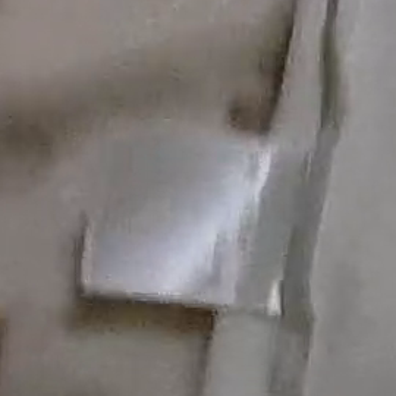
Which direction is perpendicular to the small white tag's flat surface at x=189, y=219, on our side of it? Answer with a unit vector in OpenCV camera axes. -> [-0.26, -0.30, -0.92]
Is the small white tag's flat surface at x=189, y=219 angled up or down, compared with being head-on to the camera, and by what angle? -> 17° up
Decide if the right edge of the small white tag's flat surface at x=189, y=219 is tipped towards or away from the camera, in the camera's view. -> towards
